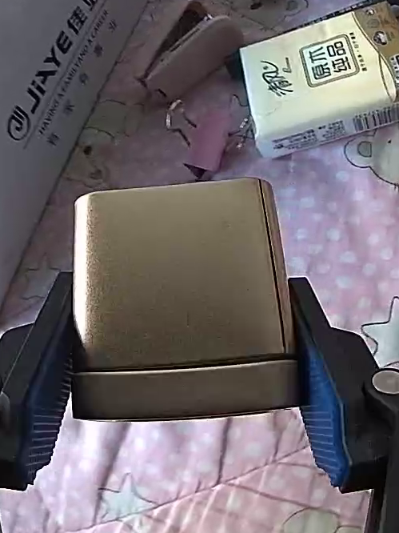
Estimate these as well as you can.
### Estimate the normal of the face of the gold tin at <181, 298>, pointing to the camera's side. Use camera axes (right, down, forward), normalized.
x=-0.09, y=-0.24, z=-0.97

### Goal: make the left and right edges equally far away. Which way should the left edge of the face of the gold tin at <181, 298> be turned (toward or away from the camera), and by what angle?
Turn it toward the camera by 7 degrees.

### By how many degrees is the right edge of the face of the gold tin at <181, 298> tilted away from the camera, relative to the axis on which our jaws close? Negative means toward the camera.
-7

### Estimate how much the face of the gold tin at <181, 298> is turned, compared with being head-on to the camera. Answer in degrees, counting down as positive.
-10

